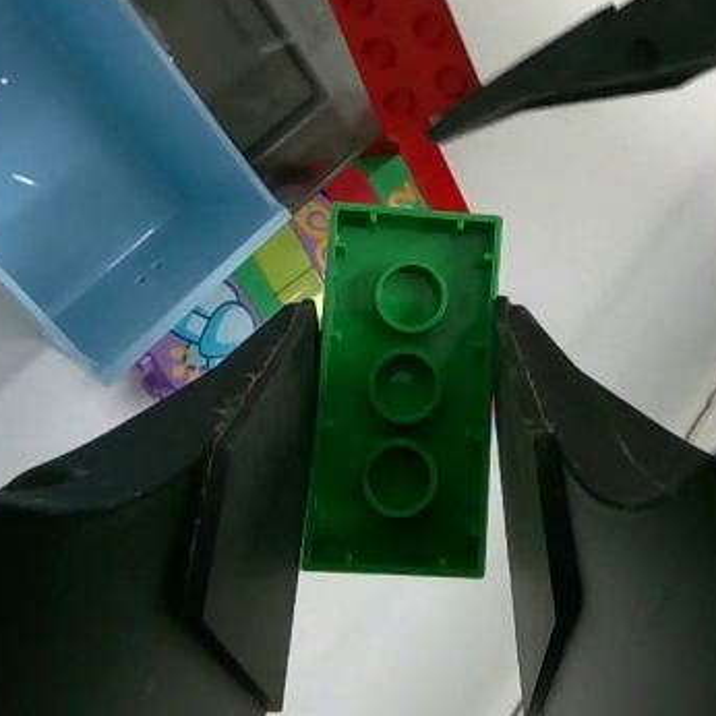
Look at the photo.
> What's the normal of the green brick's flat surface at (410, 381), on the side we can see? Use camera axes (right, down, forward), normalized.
[0.02, -0.13, -0.99]
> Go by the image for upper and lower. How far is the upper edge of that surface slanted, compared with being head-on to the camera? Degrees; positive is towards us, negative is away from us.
-6
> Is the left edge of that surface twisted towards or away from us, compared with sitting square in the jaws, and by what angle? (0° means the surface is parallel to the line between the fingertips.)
Towards us by 7 degrees
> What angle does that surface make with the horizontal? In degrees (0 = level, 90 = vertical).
36 degrees
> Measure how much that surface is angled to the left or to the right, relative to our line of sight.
To the right by 5 degrees
